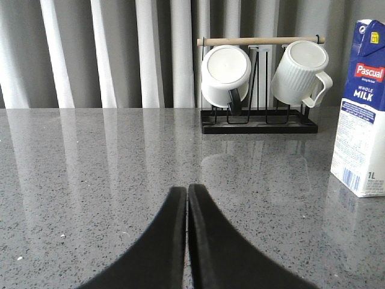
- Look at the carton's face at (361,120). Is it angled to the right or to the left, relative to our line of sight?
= left
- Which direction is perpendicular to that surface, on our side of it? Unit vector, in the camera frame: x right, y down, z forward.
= [-0.99, 0.01, -0.12]
